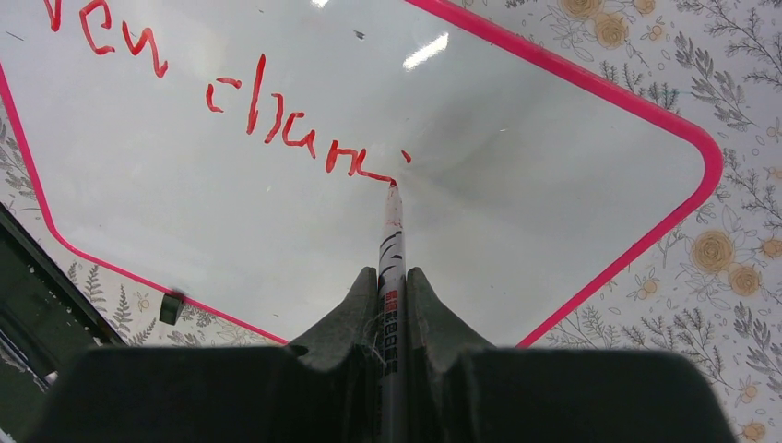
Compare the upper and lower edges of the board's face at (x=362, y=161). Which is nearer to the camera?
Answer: Upper.
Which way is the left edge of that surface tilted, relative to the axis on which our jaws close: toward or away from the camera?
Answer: Away.
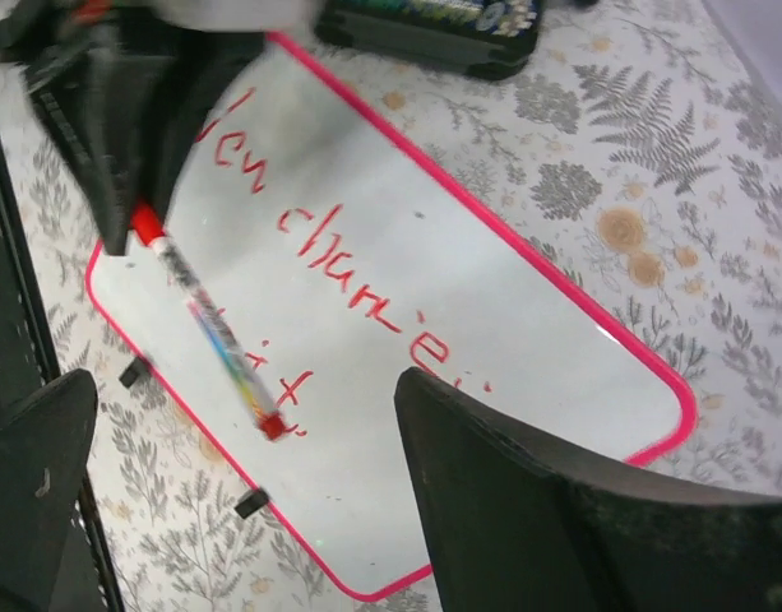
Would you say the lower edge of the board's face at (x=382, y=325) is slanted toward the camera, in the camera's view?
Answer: No.
